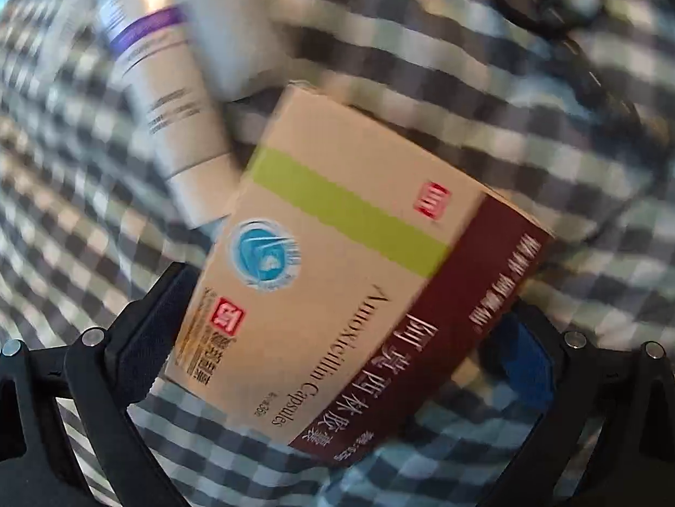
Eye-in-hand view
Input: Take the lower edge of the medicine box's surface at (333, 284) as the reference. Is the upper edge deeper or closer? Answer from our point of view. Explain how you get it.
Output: Normal (right, down, forward): x=-0.11, y=0.32, z=-0.94
Result: closer
